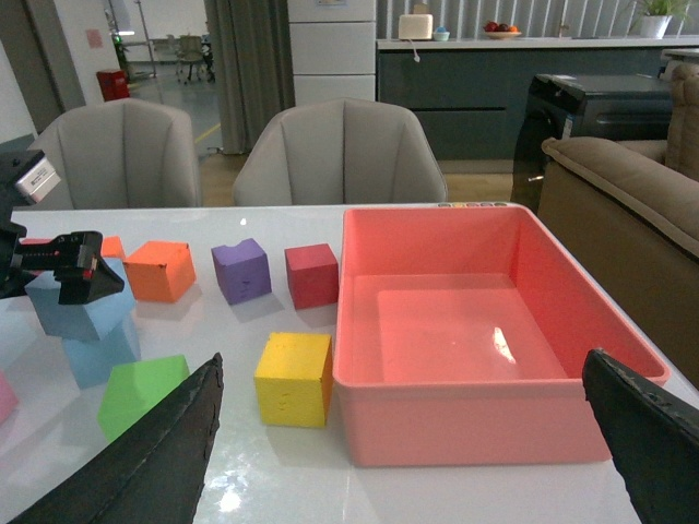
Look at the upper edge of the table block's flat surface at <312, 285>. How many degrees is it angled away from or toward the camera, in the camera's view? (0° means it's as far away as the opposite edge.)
toward the camera by 32 degrees
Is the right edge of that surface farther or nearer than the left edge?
farther
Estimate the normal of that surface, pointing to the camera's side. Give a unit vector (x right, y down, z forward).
(0.24, 0.47, -0.85)
